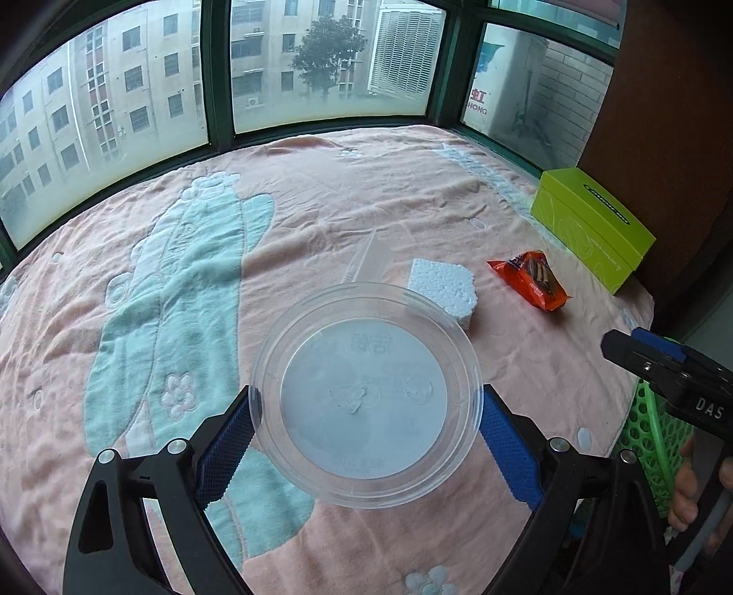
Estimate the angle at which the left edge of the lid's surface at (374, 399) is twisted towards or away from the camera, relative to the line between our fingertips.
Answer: away by 1°
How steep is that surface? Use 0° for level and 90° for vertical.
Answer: 16°
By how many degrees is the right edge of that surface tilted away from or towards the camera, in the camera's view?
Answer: away by 2°
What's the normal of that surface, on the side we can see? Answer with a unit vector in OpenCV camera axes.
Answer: (0.01, -0.42, -0.91)
